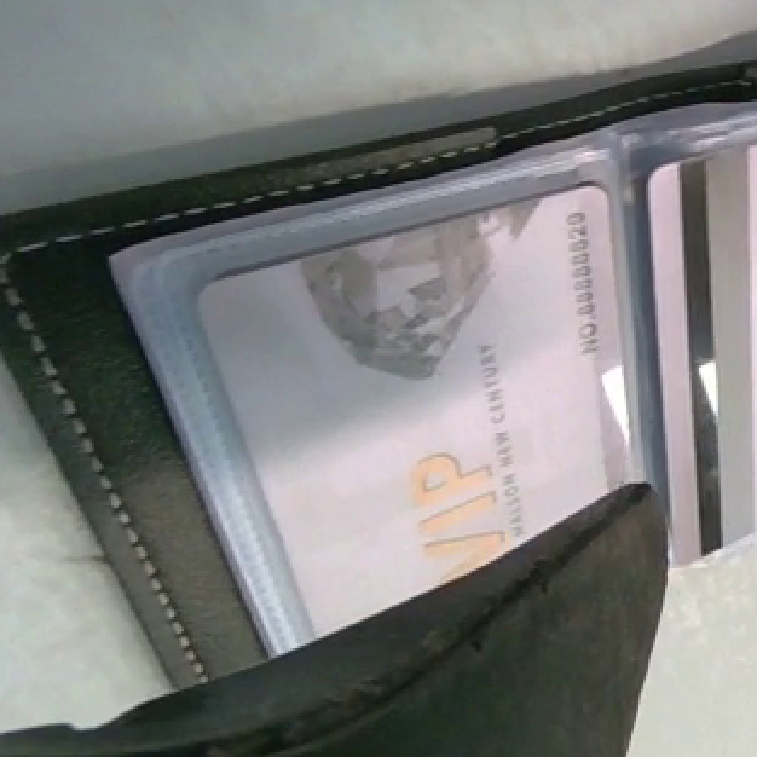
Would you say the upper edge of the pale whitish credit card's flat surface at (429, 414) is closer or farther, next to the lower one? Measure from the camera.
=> closer
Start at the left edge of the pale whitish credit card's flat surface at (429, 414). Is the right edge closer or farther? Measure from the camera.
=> farther
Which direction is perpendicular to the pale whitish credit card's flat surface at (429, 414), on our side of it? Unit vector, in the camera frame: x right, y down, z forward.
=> [0.34, 0.45, -0.83]
